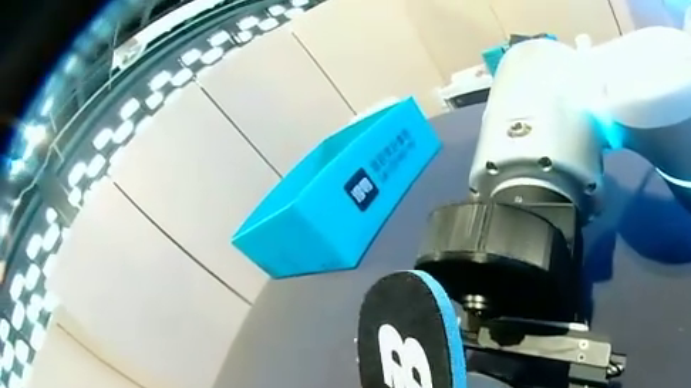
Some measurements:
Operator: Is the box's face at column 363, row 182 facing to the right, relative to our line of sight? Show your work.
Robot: Normal (right, down, forward): (0.60, -0.22, -0.77)
Result: yep
